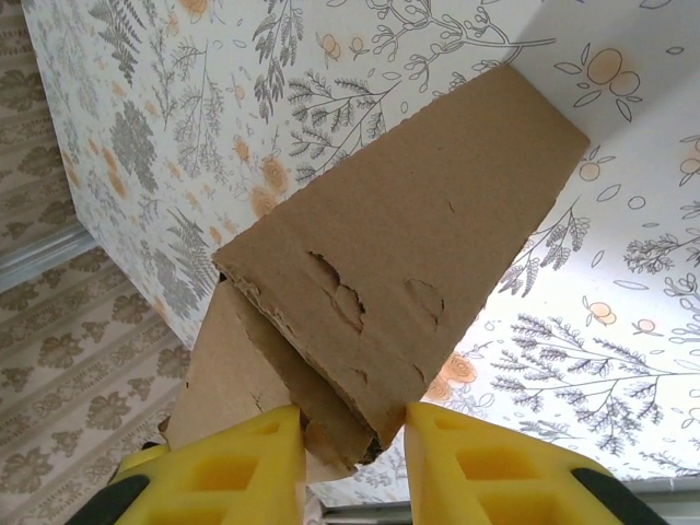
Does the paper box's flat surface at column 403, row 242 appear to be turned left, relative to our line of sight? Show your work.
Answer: Normal (right, down, forward): (0.41, -0.41, -0.82)
Result: No.
